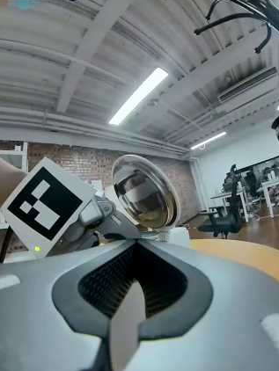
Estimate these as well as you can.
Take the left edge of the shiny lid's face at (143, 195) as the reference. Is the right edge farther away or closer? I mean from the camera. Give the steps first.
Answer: Normal (right, down, forward): [-0.67, 0.41, -0.62]
Result: Closer.
